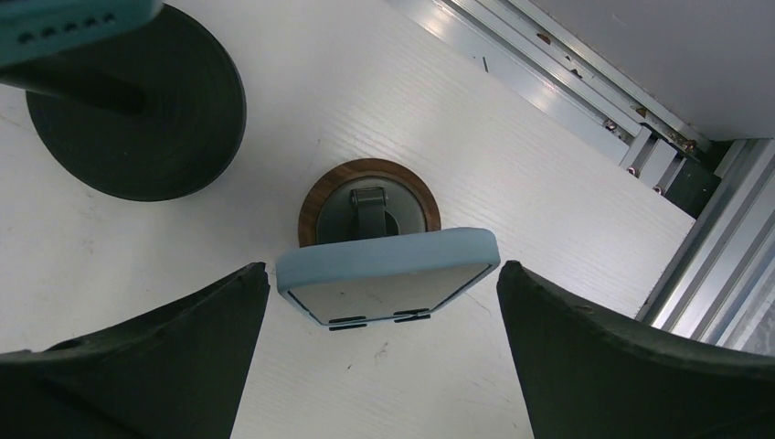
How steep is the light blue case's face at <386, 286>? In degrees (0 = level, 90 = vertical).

61°

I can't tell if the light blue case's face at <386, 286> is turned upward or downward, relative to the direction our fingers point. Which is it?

downward

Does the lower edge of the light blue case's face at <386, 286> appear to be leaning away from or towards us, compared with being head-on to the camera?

away from us

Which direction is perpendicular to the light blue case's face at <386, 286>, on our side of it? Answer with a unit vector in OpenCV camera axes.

(0.13, 0.94, -0.33)

